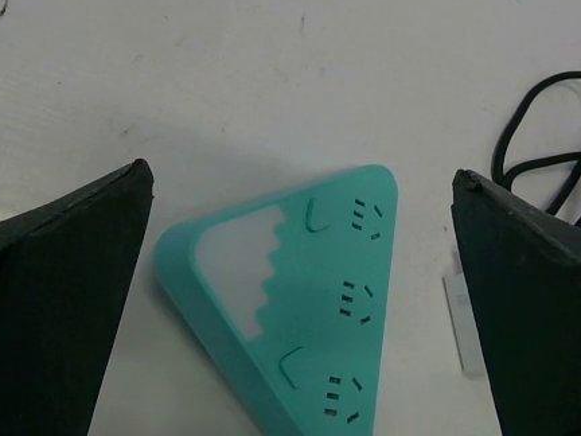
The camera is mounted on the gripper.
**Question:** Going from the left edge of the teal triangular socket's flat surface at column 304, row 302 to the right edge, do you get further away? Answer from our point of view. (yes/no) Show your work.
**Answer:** Normal (right, down, forward): [0.63, -0.11, -0.77]
Result: yes

